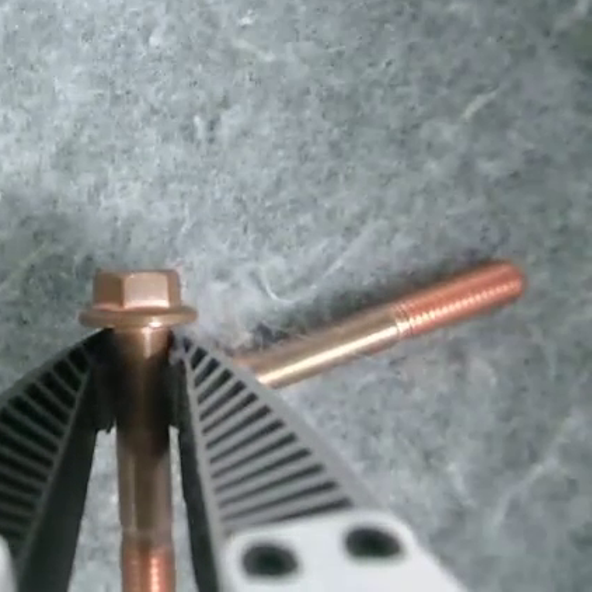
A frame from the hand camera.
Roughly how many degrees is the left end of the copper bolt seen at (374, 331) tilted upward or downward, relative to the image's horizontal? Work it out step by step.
Ends: left (242, 379); right (523, 276)
Result: 20° downward
